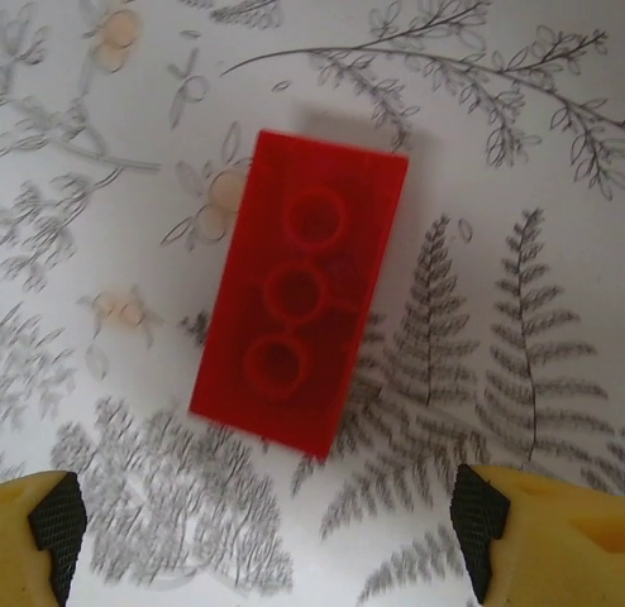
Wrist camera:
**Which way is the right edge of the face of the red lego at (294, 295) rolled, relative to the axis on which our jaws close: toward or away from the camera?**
Toward.

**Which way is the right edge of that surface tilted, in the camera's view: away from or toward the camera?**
Toward.

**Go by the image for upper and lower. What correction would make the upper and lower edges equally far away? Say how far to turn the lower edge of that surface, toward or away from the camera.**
Turn it toward the camera by 1 degree.

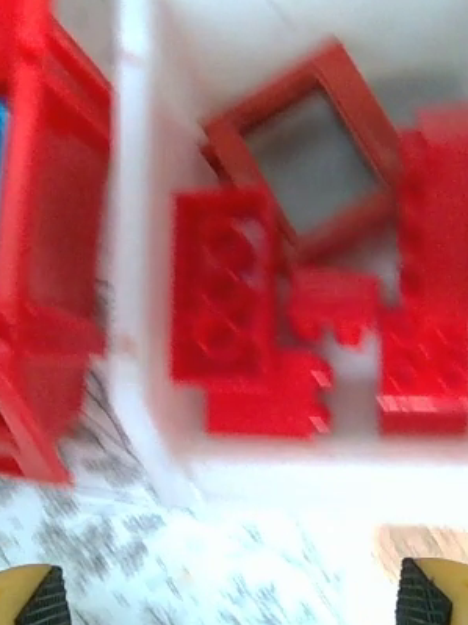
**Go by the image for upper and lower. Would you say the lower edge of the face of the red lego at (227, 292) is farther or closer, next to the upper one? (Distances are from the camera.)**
Closer.

